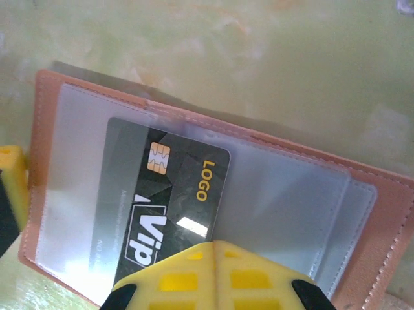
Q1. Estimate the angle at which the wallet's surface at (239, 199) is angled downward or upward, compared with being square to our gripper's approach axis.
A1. Up by 17°

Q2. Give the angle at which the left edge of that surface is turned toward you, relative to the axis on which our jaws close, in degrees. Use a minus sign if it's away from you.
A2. -15

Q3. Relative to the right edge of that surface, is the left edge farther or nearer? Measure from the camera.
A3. Farther

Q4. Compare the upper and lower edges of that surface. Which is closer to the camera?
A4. Upper

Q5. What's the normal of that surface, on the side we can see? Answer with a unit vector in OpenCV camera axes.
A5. [-0.28, 0.13, -0.95]

